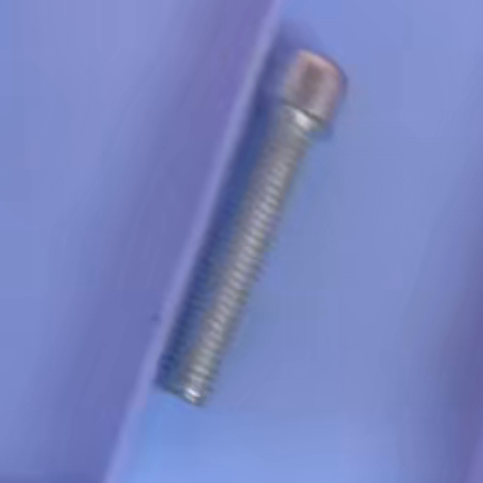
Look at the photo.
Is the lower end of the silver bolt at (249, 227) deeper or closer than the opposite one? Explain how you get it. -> Ends: lower (177, 397); upper (322, 55)
Axis, upper to lower (right, down, forward): (-0.40, 0.90, -0.18)
Result: Closer
